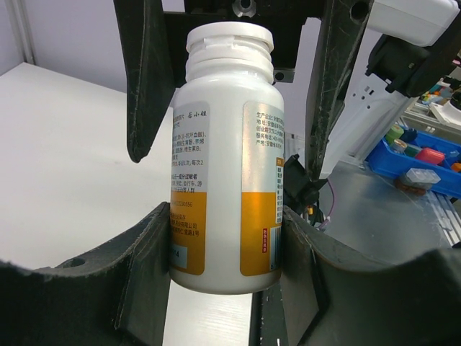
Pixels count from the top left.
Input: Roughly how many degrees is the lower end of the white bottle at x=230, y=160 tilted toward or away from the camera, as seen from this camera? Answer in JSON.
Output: {"direction": "toward", "degrees": 8}
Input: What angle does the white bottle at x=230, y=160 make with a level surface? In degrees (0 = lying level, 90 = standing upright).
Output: 39 degrees
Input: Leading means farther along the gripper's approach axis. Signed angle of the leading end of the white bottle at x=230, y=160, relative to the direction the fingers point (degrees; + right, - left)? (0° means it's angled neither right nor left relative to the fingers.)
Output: 1
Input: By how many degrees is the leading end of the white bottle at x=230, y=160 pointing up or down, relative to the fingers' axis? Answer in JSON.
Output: {"direction": "up", "degrees": 36}
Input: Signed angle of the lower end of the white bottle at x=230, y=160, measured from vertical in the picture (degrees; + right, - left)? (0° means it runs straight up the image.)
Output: -1
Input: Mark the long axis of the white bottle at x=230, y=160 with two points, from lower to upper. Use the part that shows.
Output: x=228, y=293 and x=232, y=22
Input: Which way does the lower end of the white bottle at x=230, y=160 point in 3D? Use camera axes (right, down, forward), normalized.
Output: [-0.01, 1.00, -0.07]
